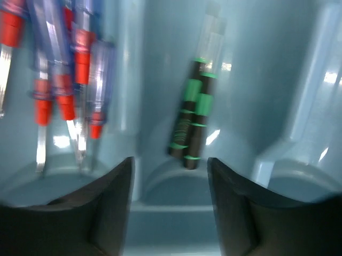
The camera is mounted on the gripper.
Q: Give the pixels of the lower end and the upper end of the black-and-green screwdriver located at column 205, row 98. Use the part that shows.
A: column 189, row 169 and column 222, row 19
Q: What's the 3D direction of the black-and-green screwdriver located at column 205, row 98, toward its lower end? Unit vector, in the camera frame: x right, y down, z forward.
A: x=-0.17, y=0.95, z=0.27
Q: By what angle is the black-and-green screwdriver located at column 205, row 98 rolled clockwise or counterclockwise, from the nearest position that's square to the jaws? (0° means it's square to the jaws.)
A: clockwise by 12 degrees
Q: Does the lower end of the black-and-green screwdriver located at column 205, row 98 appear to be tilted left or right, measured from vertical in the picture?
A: left
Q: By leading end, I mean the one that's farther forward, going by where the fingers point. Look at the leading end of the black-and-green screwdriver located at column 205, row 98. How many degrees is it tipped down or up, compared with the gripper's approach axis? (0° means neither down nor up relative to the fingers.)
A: up by 58 degrees
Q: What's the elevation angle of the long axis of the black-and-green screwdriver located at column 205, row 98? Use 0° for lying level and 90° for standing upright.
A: 3 degrees
